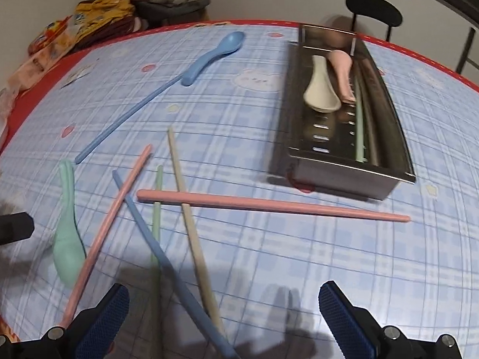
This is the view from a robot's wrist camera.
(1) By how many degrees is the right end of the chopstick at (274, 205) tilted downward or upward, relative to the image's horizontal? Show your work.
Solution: Ends: right (410, 220); left (136, 195)
Result: Downward by 5°
